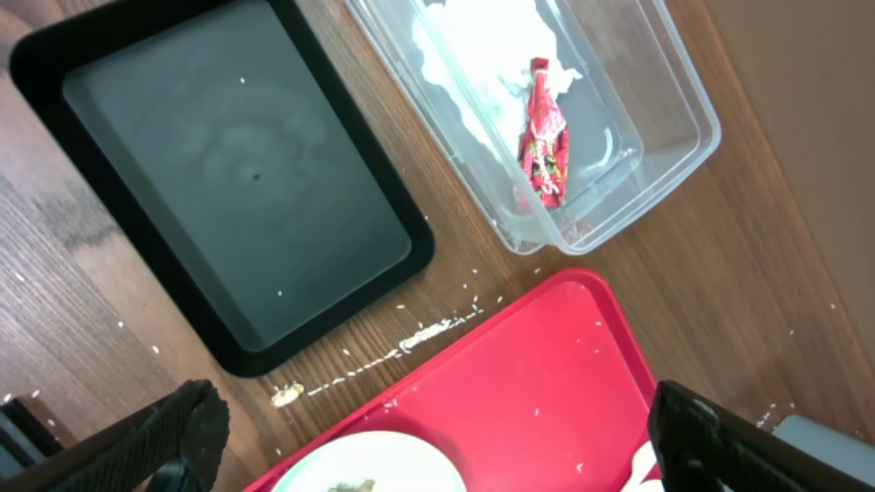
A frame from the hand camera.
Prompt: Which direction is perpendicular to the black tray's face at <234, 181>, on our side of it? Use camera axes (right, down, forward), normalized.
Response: (0.29, 0.00, -0.96)

